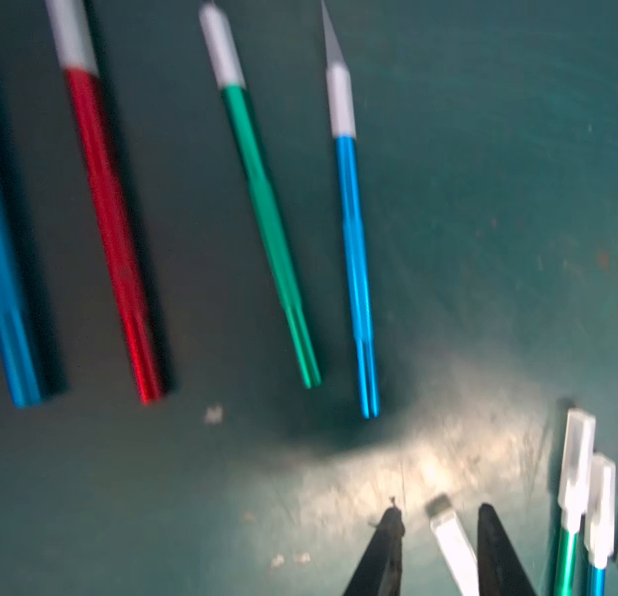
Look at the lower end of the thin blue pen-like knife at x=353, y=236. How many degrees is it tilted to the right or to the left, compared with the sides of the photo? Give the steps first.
Ends: lower x=371, y=418; upper x=330, y=2
Result: Right by 6°
